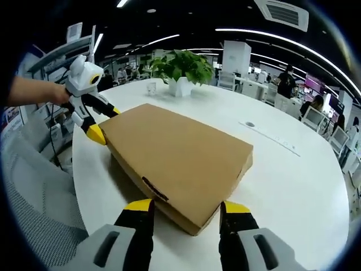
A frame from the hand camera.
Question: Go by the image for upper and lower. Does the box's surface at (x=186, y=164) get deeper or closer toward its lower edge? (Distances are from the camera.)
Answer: Closer

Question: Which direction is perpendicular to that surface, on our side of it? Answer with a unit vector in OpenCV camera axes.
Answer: [-0.02, -0.83, -0.55]

